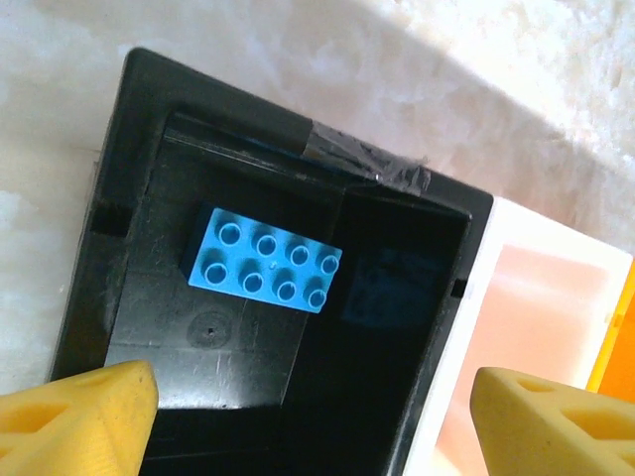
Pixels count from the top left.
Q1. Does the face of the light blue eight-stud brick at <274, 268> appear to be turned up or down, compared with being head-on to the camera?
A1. down

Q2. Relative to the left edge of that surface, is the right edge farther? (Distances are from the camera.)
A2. yes

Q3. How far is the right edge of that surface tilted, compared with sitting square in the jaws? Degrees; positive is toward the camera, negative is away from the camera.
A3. -29

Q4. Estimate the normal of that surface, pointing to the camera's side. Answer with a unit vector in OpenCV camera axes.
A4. x=0.49, y=0.20, z=-0.85

